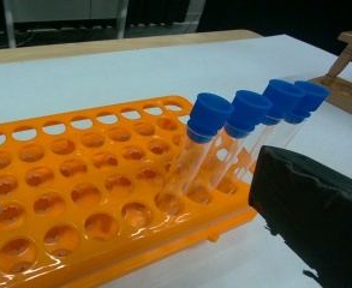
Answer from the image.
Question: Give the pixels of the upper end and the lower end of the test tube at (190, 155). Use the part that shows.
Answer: (216, 95) and (164, 212)

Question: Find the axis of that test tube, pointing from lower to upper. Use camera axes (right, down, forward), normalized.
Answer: x=0.25, y=-0.69, z=-0.67

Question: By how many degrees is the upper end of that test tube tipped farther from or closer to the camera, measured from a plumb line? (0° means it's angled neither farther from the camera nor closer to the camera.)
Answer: 4 deg closer to the camera

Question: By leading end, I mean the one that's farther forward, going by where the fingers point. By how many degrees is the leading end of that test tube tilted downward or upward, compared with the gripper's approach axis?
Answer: 61 deg downward

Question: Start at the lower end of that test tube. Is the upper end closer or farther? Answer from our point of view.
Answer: Closer

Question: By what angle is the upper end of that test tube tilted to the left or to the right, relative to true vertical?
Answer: 0 deg

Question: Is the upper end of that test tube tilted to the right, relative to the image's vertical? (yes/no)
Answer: Yes

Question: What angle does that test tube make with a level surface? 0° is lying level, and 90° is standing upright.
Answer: 86 deg

